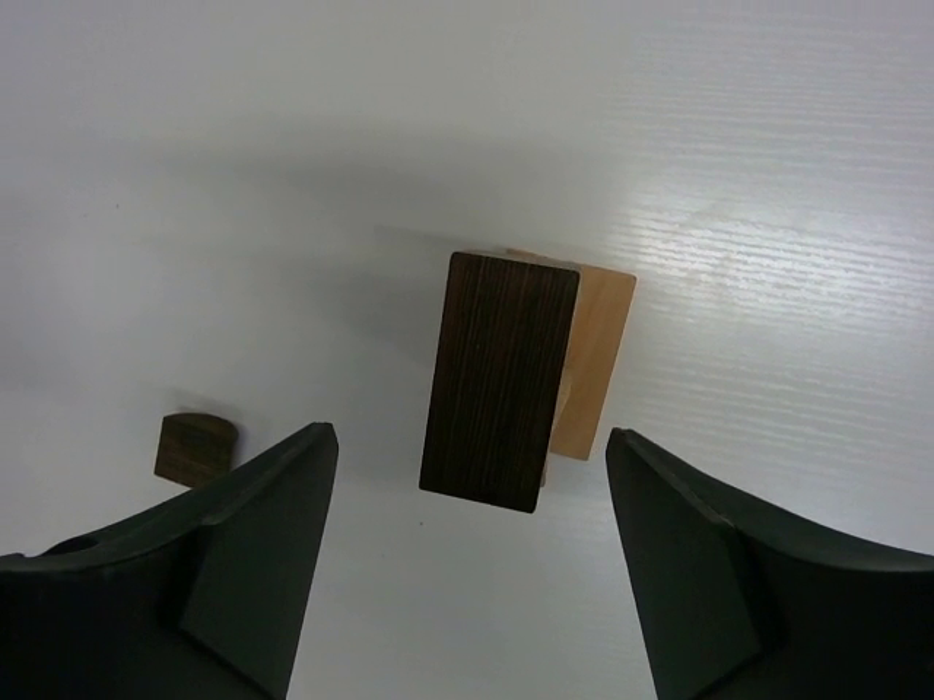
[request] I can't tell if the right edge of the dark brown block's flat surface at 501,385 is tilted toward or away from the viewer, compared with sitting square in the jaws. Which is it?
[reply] toward the viewer
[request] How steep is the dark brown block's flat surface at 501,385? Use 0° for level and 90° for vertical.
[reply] 1°
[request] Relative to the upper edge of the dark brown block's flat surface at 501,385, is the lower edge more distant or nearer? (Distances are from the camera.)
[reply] more distant
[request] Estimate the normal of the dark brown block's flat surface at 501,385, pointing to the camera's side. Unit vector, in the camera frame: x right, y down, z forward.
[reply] x=-0.17, y=0.17, z=-0.97
